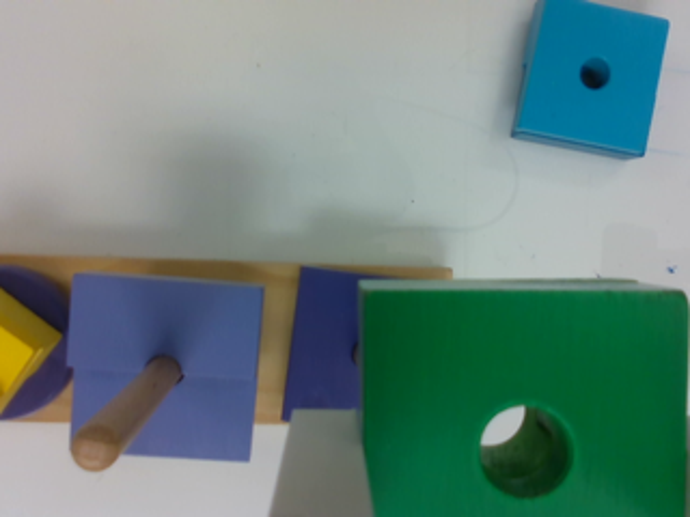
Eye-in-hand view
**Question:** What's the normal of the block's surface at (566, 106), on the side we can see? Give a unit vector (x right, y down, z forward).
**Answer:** [0.03, 0.08, -1.00]

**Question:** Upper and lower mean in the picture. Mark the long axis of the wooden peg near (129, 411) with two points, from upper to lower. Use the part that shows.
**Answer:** (175, 360) and (79, 465)

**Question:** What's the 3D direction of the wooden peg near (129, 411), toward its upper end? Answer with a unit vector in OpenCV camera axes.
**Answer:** [-0.05, -0.07, 1.00]

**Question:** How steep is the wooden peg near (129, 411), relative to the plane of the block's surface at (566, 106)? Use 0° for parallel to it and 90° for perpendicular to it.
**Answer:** 89°.

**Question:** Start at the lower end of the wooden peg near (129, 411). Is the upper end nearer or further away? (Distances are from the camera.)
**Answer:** Further away.

